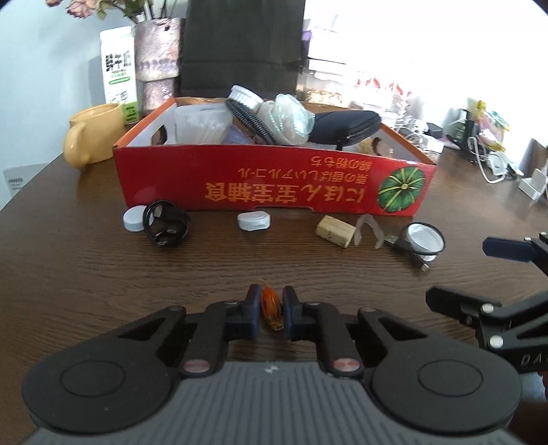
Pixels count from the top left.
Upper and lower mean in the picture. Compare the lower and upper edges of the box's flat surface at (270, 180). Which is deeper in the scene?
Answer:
Lower
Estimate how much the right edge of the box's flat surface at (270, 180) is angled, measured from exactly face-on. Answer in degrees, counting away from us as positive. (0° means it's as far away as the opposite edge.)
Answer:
5
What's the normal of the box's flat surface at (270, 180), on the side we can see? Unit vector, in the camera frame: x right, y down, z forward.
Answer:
x=0.09, y=0.66, z=-0.75
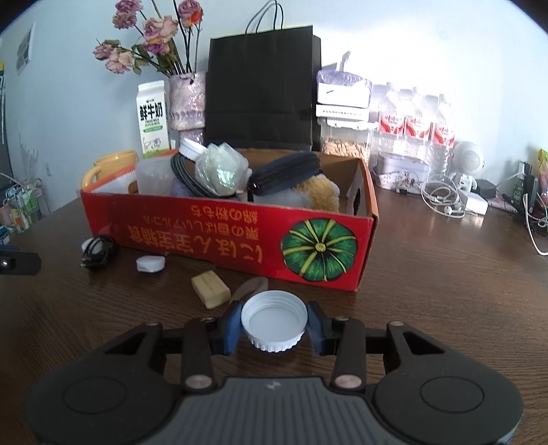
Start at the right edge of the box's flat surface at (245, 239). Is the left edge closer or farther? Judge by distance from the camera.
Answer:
Farther
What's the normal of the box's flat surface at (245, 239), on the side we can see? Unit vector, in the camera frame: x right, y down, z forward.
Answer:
x=-0.27, y=0.46, z=-0.84
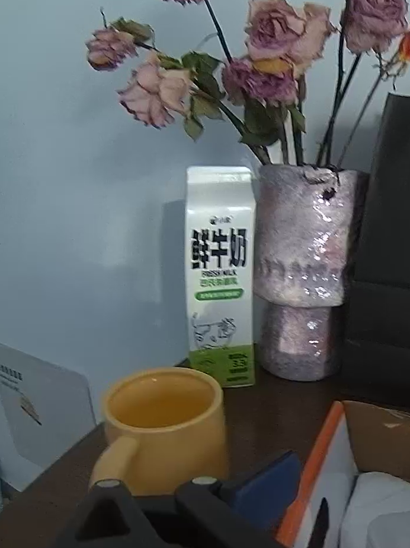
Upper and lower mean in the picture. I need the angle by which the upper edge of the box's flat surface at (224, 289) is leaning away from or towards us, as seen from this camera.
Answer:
14 degrees towards
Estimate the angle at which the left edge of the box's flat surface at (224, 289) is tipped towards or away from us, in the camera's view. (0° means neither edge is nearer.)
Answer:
8 degrees towards
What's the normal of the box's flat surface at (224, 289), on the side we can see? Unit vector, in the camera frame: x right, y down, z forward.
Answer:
x=0.08, y=0.21, z=-0.97
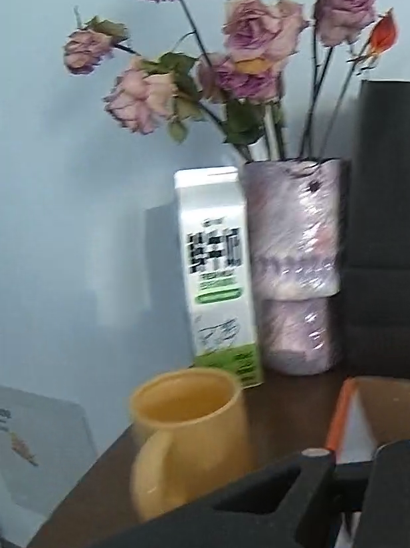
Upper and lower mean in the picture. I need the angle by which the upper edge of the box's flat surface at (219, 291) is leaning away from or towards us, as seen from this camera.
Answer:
12 degrees towards
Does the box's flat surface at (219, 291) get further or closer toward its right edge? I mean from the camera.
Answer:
Further
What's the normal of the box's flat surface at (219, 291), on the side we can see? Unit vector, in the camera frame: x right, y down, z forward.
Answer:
x=0.17, y=0.17, z=-0.97
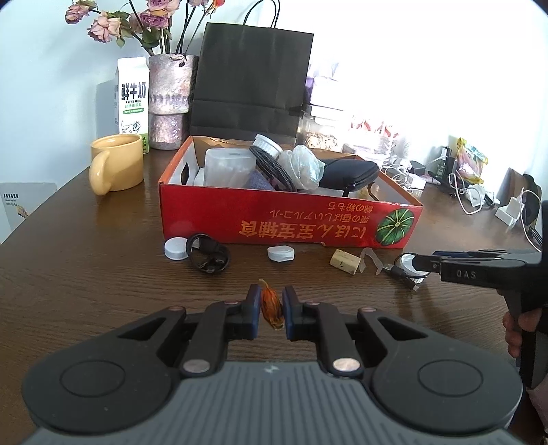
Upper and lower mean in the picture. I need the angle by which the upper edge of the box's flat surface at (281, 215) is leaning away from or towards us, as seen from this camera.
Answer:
33 degrees towards
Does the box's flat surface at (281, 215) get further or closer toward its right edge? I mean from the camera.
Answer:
Further
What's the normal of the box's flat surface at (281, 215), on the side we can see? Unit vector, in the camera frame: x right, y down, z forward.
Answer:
x=0.14, y=0.56, z=-0.82
